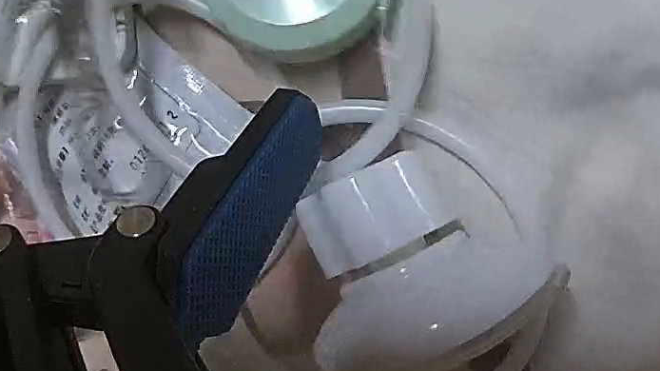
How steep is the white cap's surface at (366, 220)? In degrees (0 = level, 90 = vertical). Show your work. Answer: Normal (right, down, forward): [-0.34, 0.06, -0.94]
Up: [-0.32, 0.08, -0.94]
Result: 1 degree
